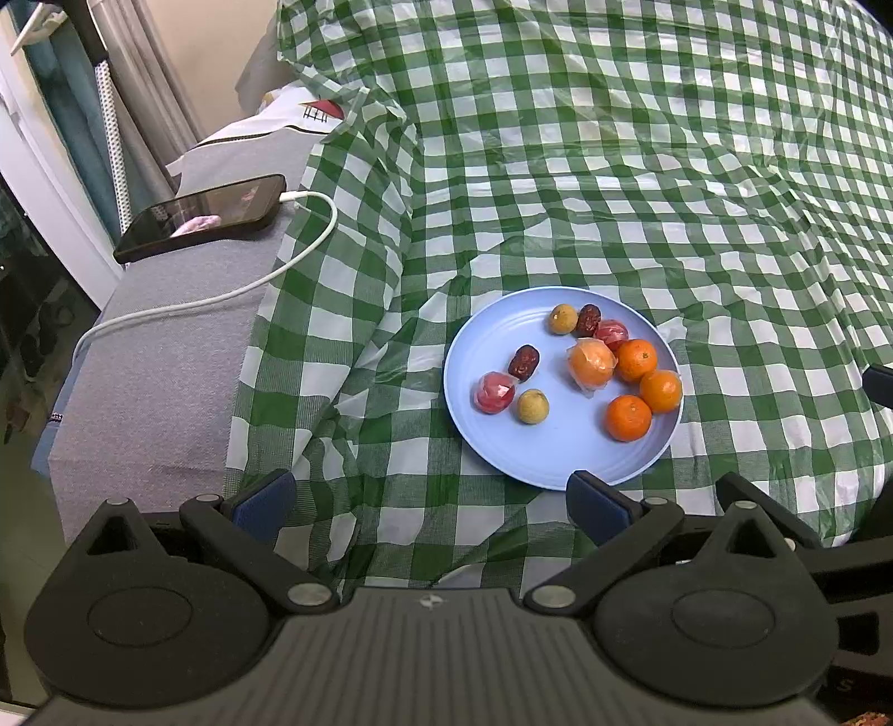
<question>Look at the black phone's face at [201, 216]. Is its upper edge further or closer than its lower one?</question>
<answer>further</answer>
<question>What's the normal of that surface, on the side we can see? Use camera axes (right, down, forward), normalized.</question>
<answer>(0.00, -0.58, -0.82)</answer>
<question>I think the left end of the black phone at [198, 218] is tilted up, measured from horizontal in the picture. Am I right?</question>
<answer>no</answer>
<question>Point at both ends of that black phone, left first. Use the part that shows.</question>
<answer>[111, 247] and [288, 195]</answer>
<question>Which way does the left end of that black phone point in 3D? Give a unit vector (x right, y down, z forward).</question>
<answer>(-0.99, 0.14, -0.10)</answer>
